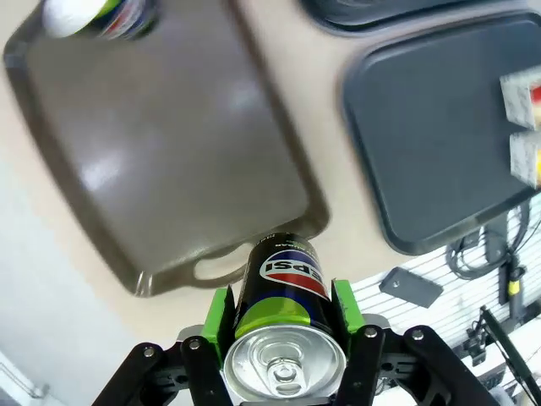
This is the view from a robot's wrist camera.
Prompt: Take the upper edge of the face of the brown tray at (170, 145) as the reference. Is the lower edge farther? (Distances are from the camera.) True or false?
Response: True

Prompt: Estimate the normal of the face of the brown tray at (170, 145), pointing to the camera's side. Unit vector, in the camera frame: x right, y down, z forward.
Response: (-0.01, 0.42, -0.91)

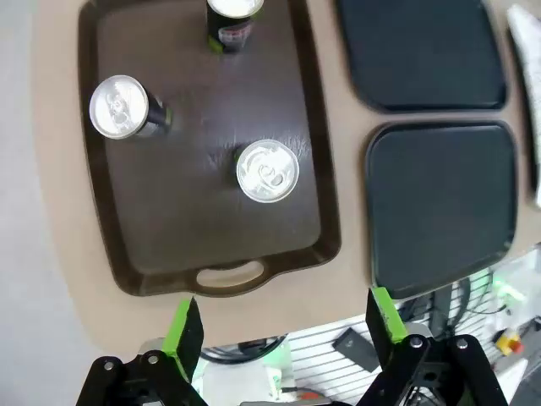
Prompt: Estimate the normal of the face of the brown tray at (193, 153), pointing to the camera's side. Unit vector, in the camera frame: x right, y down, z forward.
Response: (0.17, 0.16, -0.97)

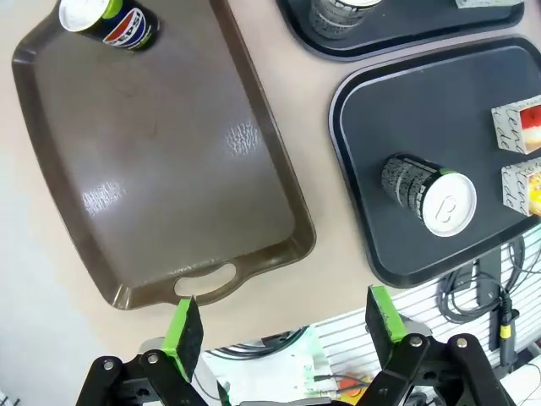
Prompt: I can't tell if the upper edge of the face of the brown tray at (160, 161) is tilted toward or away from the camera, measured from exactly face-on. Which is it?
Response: Toward the camera

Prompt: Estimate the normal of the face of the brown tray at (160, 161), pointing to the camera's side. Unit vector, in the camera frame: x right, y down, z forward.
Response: (-0.03, 0.28, -0.96)

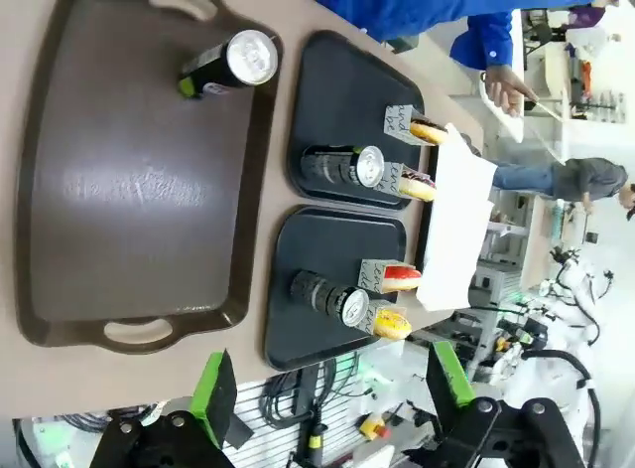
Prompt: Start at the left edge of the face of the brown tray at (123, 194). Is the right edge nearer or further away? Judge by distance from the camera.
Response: Further away

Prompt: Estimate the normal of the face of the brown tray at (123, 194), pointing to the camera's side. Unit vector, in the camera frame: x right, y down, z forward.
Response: (0.69, 0.16, -0.70)

